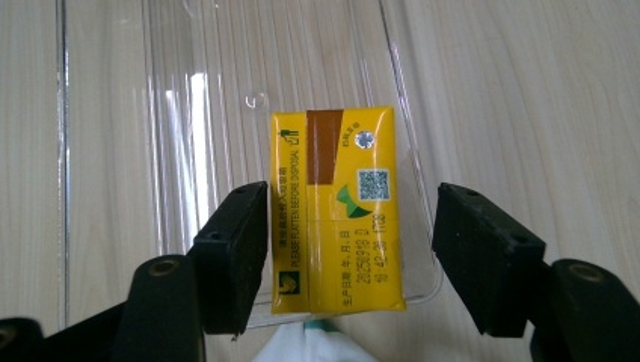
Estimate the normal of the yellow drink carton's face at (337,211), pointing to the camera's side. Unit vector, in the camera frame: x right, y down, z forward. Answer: (-0.07, -0.16, -0.99)
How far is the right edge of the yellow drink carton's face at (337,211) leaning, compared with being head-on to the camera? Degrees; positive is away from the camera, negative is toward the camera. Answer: -1
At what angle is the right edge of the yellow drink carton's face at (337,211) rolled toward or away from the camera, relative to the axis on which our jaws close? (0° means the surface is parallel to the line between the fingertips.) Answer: Toward the camera by 4°.
